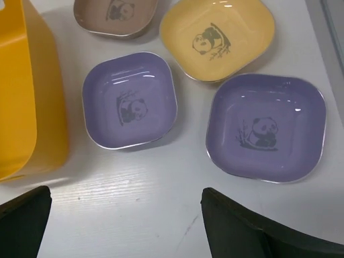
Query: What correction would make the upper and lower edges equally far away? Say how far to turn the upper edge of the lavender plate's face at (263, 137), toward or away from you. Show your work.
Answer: Normal (right, down, forward): x=-0.10, y=-0.22, z=-0.97
Result: Turn it toward me by 11°
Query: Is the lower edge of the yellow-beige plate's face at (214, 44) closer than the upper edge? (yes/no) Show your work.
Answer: Normal (right, down, forward): x=-0.09, y=-0.22, z=-0.97
Result: Yes
